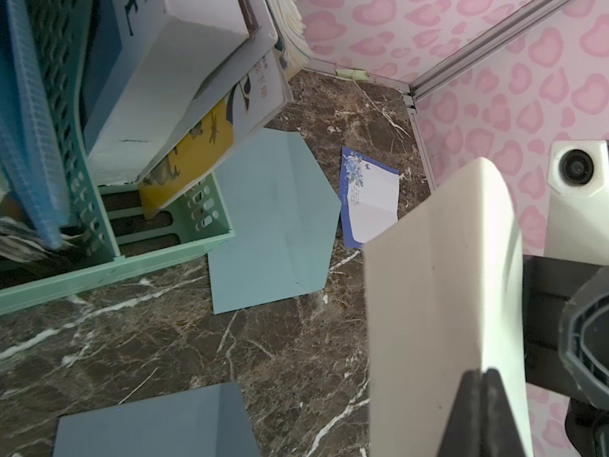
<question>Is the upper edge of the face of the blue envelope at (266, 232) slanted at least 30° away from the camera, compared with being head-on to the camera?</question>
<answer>no</answer>
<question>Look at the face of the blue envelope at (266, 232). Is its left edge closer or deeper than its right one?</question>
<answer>closer</answer>
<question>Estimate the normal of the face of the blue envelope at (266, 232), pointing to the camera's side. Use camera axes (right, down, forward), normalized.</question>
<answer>(0.48, -0.26, -0.84)</answer>
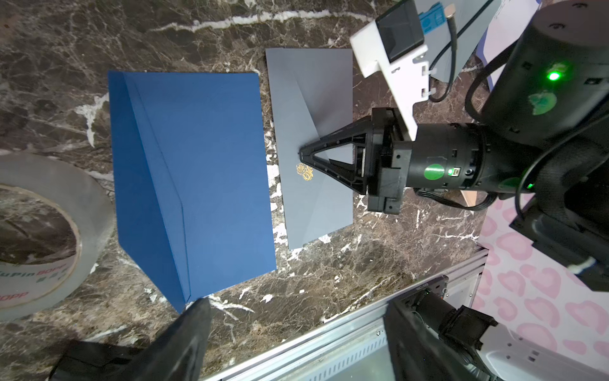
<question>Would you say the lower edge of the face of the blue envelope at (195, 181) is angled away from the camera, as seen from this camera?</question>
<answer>yes</answer>
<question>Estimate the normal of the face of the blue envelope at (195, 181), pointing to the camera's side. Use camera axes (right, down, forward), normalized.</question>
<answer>(0.48, 0.28, -0.83)</answer>
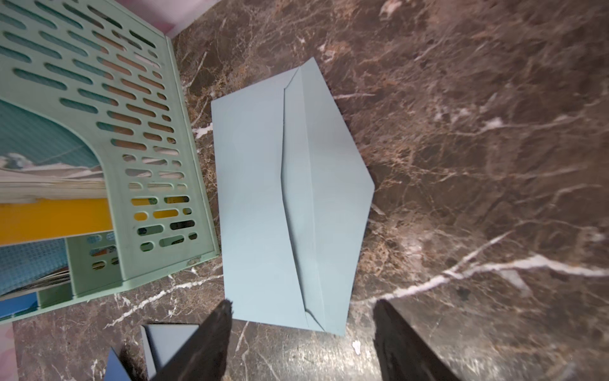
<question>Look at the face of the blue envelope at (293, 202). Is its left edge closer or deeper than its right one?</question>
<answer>deeper</answer>
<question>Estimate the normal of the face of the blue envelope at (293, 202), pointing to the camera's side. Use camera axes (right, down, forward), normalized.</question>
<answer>(-0.40, -0.01, -0.92)</answer>
